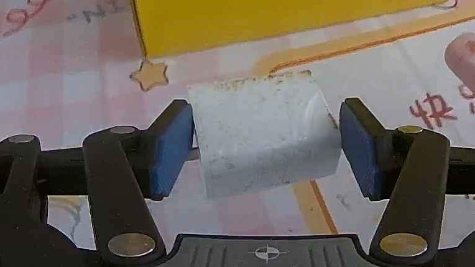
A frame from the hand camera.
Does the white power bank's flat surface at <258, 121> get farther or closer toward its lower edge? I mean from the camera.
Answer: Closer.
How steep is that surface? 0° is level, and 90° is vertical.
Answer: 3 degrees.
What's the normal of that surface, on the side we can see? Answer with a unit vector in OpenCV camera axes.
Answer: [-0.07, -0.54, -0.84]
